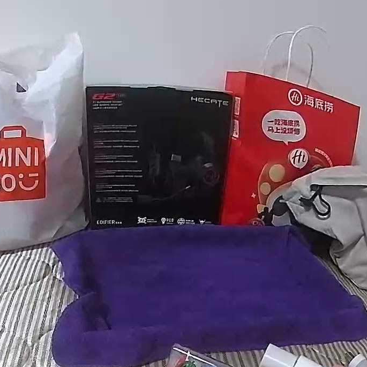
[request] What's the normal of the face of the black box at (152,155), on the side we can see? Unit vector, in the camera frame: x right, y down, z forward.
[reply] [0.18, 0.29, -0.94]
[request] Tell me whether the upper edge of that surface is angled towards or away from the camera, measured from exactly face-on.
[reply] Towards the camera.
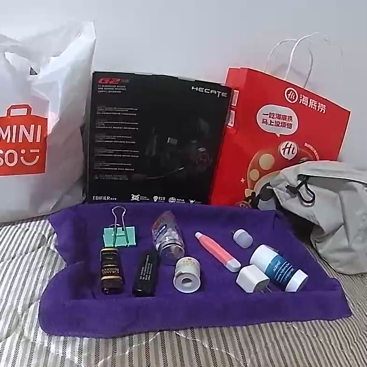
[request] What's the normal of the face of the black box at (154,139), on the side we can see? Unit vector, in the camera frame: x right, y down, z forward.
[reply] [0.17, 0.34, -0.92]
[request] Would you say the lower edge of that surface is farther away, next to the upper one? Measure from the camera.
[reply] Yes.
